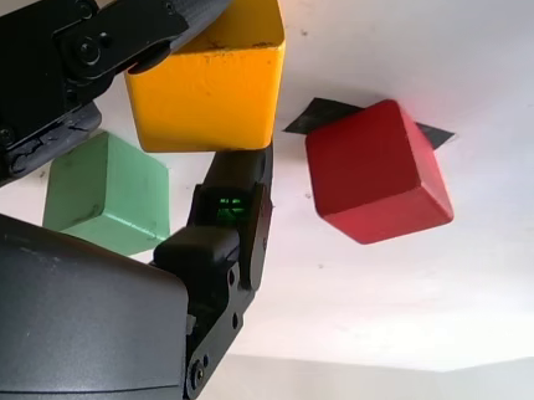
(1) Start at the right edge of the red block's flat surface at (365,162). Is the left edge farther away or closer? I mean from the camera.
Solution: Farther away.
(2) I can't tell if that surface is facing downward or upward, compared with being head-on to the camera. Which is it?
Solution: Upward.
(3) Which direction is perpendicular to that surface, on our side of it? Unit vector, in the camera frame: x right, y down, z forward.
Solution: (-0.51, -0.34, -0.79)
